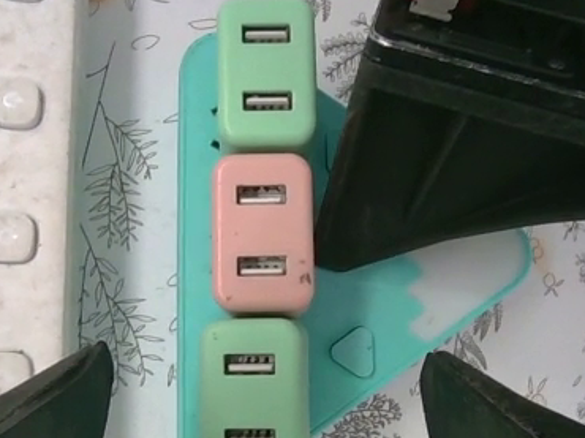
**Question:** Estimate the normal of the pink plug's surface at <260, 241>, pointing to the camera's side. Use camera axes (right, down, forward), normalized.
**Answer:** x=-0.01, y=-0.11, z=-0.99

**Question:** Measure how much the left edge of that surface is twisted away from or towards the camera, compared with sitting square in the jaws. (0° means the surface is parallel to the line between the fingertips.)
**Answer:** 2° away

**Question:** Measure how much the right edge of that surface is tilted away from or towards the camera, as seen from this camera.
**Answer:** 3° towards

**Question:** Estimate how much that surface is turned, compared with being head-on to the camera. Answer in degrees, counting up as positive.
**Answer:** 5

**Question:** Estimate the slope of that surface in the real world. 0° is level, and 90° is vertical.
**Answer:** 16°

